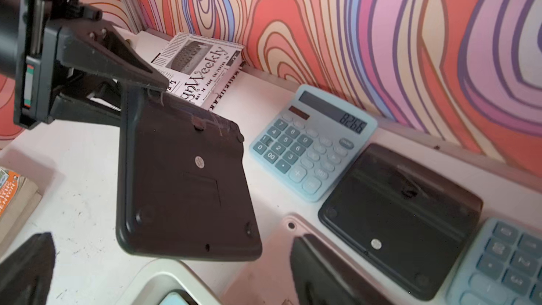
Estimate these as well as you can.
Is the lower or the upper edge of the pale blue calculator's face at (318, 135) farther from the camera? The upper edge.
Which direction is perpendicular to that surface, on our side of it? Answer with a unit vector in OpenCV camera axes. [-0.07, -0.40, -0.91]
